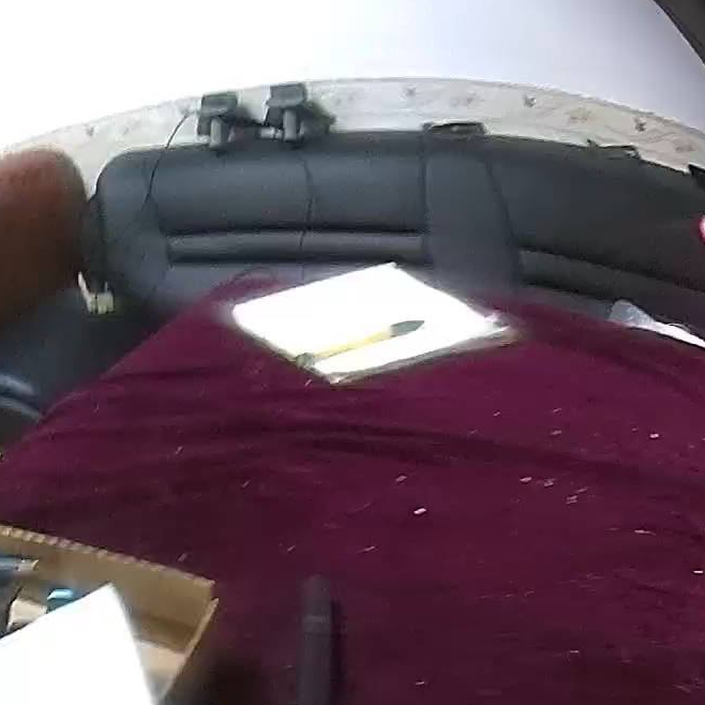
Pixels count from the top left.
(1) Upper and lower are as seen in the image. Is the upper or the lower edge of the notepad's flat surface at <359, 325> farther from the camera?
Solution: Upper.
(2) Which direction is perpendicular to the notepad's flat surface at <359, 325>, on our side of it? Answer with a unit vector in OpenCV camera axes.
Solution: (-0.05, -0.90, -0.44)
